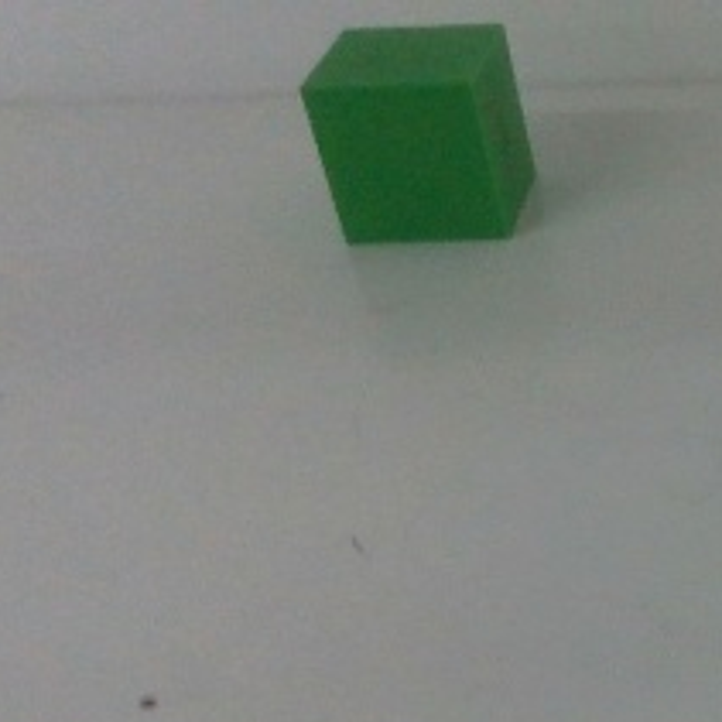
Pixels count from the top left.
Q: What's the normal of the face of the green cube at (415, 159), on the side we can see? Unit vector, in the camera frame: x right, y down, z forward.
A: (-0.26, 0.56, -0.79)
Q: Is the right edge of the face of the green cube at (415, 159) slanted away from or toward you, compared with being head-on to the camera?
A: Toward
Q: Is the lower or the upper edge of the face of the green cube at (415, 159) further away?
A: Lower
